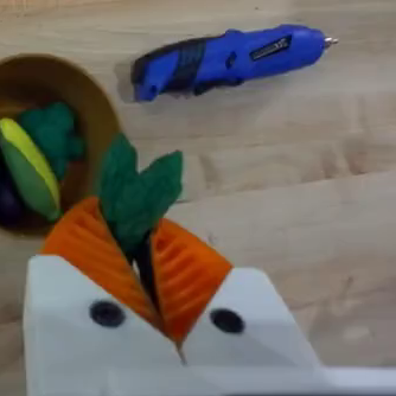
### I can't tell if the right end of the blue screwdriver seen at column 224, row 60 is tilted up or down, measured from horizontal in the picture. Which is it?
up

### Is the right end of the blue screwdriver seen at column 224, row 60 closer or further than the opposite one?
further

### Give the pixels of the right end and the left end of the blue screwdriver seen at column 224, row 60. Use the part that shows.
column 337, row 41 and column 131, row 77

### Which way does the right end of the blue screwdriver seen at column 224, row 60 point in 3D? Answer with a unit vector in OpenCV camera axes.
[0.84, -0.19, 0.51]

